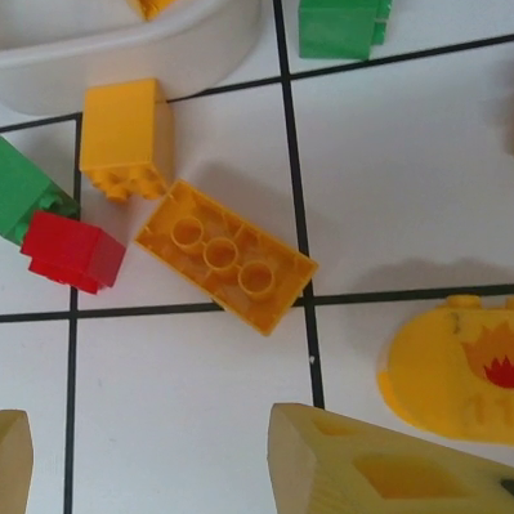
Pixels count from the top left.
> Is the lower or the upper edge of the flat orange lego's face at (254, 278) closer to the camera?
the lower edge
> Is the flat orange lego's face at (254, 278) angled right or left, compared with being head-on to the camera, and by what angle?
6° left
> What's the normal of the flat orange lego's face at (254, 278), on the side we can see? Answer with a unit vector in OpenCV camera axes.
(-0.09, -0.31, -0.95)
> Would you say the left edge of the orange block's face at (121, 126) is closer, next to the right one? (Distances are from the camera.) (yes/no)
no
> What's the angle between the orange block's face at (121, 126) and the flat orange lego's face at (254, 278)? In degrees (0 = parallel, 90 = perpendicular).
4°
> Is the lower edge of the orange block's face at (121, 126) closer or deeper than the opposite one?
closer
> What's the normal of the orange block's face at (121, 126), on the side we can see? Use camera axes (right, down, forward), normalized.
(-0.08, -0.24, -0.97)
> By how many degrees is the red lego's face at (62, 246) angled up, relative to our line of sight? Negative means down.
16
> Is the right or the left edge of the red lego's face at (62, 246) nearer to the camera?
the right edge
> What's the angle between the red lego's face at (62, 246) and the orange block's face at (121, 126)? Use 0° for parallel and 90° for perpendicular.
0°
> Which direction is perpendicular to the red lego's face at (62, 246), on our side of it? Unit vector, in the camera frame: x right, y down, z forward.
(-0.08, -0.23, -0.97)
